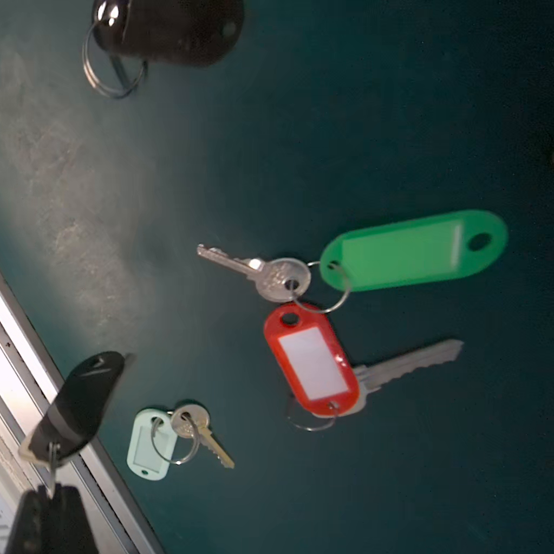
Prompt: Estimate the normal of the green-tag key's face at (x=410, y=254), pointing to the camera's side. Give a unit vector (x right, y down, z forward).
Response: (0.18, 0.38, -0.91)

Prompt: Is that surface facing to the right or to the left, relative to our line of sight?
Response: Right.

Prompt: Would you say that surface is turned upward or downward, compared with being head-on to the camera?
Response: Down.

